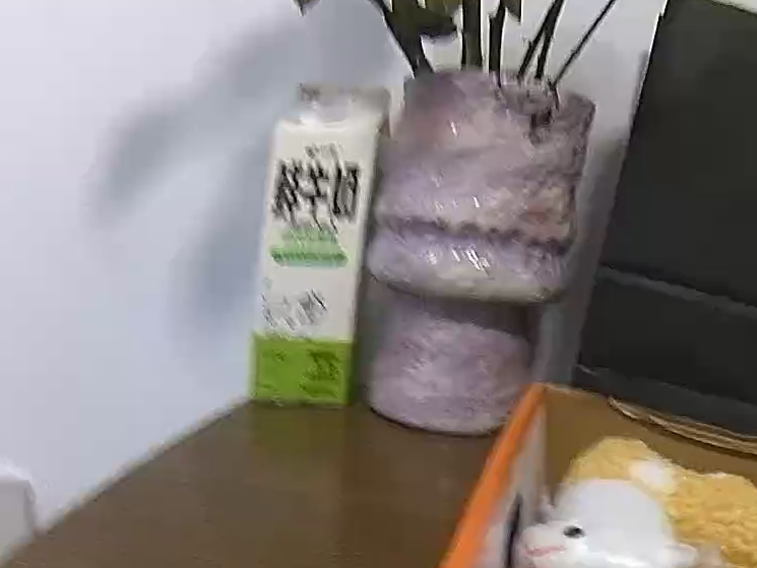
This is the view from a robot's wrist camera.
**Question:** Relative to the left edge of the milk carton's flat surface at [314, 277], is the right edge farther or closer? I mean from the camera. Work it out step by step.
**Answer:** Normal (right, down, forward): x=-0.14, y=0.12, z=-0.98
Result: Closer

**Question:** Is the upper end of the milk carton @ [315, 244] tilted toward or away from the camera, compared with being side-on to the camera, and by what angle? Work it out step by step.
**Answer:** Ends: upper [340, 87]; lower [299, 403]
Axis, lower to upper (right, down, forward): x=0.11, y=-0.99, z=-0.13
Result: 5 degrees toward the camera

